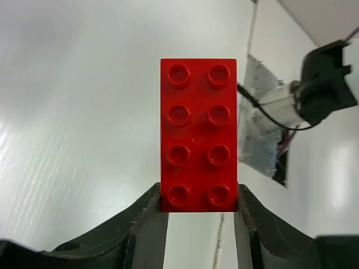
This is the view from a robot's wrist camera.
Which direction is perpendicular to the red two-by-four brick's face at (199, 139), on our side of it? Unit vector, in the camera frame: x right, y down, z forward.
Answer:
(-0.12, -0.07, -0.99)
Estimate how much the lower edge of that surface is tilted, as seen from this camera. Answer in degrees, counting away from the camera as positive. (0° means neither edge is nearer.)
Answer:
-3
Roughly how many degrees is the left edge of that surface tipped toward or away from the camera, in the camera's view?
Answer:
away from the camera by 3°
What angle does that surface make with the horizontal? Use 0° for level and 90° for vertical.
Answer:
44°
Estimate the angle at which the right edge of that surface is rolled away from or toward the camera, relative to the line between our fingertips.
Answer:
0°
